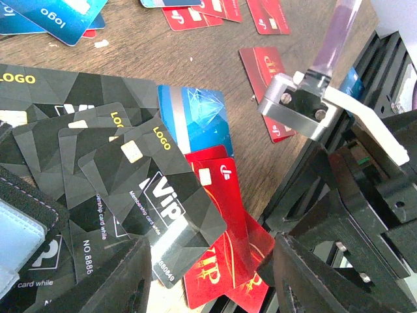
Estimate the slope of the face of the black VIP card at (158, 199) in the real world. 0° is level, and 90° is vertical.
1°.
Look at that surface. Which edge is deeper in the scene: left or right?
The right edge.
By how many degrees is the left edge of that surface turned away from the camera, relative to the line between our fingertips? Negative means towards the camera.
-34
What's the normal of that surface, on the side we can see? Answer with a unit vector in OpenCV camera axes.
(0.55, -0.20, -0.81)
